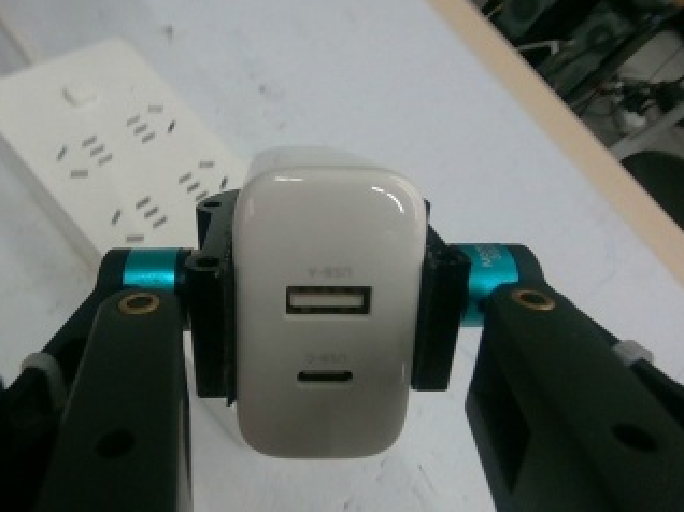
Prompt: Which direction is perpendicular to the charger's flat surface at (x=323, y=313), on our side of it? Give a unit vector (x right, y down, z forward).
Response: (0.14, 0.24, -0.96)

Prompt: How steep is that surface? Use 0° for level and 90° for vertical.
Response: 43°

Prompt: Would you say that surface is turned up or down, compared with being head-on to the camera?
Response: Down

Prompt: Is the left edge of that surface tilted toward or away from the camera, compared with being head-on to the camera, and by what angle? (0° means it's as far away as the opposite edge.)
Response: Toward by 6°

